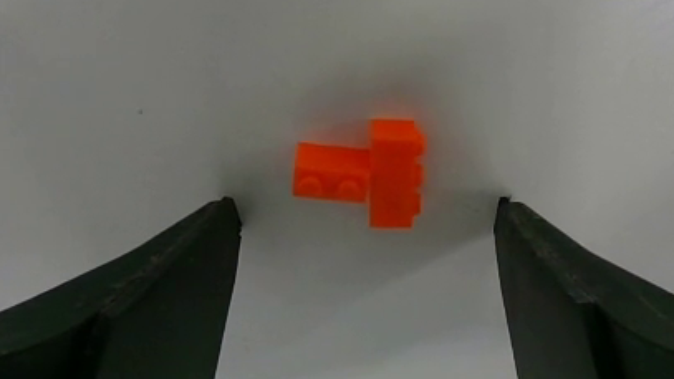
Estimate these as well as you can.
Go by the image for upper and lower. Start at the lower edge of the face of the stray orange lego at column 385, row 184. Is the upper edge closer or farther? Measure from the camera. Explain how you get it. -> Normal (right, down, forward): [0.02, 0.54, -0.84]
Result: closer
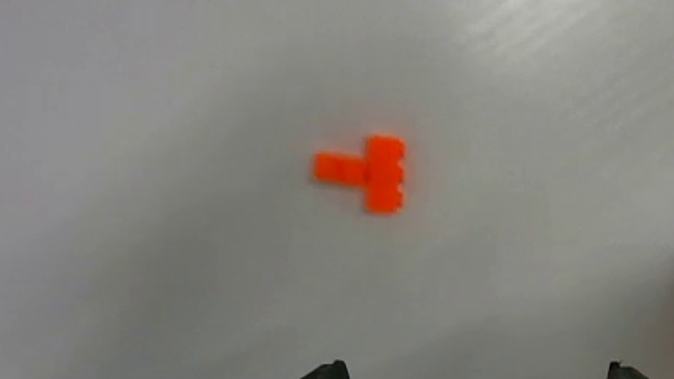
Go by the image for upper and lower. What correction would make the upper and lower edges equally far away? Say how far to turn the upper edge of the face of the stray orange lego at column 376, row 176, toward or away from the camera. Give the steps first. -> Normal (right, down, forward): [-0.10, 0.16, -0.98]
Result: turn it away from the camera by 8°
